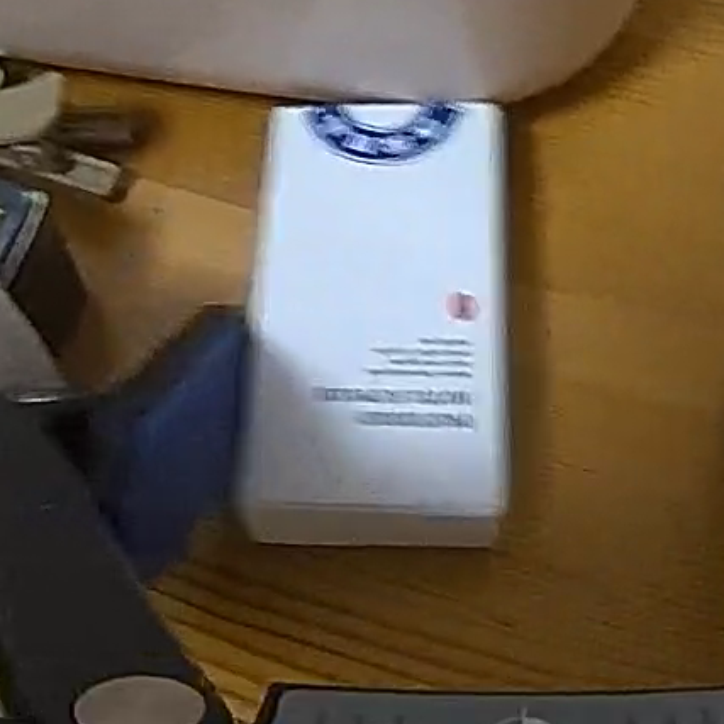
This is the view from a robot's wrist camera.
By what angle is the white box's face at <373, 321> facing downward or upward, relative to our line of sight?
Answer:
upward by 27°
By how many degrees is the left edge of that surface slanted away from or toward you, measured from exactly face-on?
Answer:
away from me by 6°
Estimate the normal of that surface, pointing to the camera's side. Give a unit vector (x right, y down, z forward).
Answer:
[-0.11, -0.43, -0.90]
